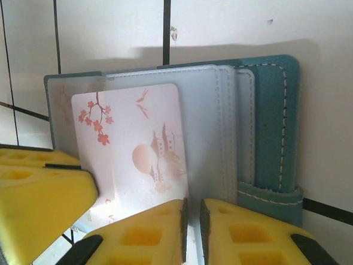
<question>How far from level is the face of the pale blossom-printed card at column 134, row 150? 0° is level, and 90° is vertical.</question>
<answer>11 degrees</answer>
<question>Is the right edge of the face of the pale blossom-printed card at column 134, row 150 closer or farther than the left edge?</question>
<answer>closer</answer>
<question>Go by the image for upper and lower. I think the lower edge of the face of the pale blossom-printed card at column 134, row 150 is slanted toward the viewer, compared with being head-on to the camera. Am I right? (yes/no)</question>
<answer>no</answer>
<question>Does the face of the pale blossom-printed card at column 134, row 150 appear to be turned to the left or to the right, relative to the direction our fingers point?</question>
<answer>left</answer>
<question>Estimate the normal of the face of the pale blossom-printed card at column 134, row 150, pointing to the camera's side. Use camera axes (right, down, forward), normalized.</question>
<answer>(-0.48, 0.20, -0.85)</answer>
